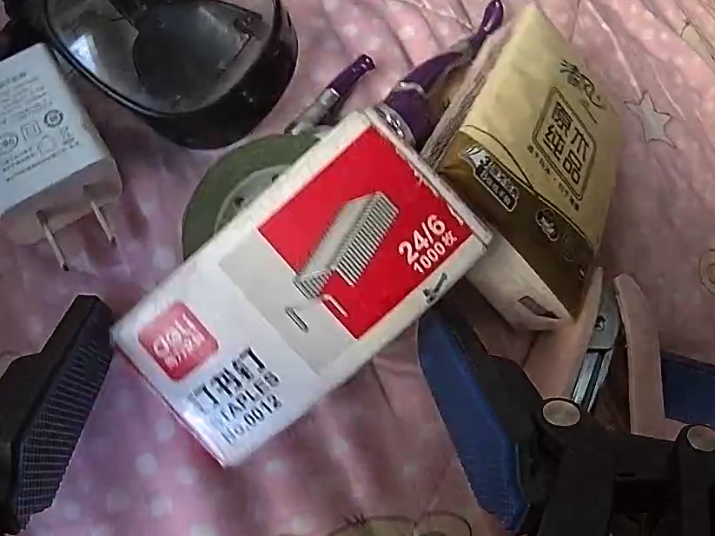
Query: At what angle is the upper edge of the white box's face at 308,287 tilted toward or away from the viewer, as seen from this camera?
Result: toward by 5°
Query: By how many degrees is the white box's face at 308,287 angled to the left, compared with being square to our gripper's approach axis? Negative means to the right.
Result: 9
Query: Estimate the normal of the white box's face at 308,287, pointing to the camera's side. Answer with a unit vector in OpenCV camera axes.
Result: (0.05, 0.04, -1.00)
